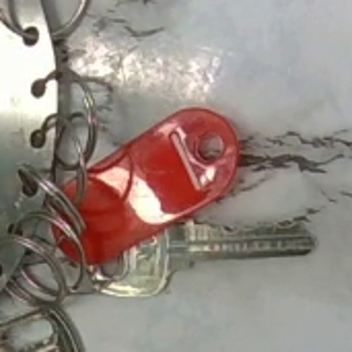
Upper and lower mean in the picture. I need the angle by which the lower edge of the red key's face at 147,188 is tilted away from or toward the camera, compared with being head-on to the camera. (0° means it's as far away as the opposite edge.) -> 2° away from the camera.
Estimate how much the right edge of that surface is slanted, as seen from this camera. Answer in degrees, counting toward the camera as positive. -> 14
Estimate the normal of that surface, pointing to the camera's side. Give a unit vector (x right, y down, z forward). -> (-0.22, 0.02, -0.98)
